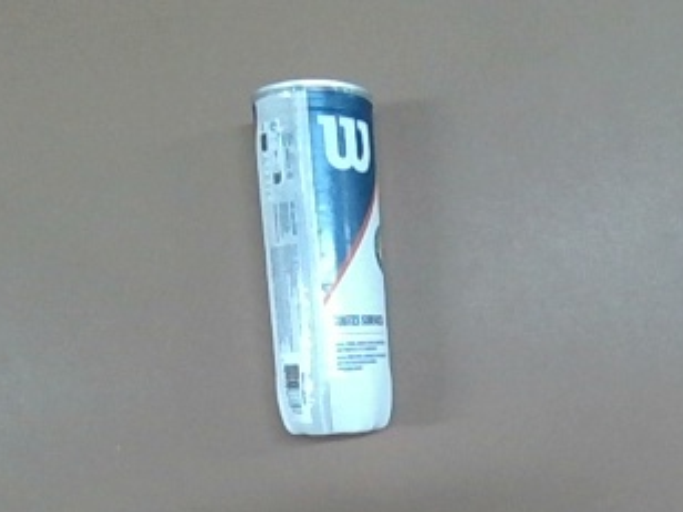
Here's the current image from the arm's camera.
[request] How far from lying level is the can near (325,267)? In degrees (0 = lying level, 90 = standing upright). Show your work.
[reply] Ends: lower (341,434); upper (307,80)
Axis, upper to lower (right, down, forward): x=0.07, y=1.00, z=-0.06
Up: x=-0.18, y=-0.11, z=-0.98
Result: 4 deg
